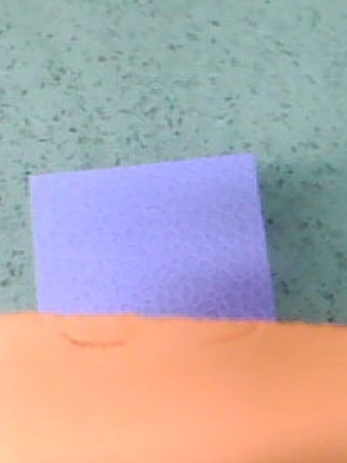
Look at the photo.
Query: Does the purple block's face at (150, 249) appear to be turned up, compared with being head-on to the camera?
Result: Yes.
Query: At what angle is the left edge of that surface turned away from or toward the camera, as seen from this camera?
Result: Away from the camera by 7 deg.
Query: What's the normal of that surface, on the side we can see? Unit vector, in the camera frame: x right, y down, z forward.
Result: (-0.08, -0.35, -0.93)
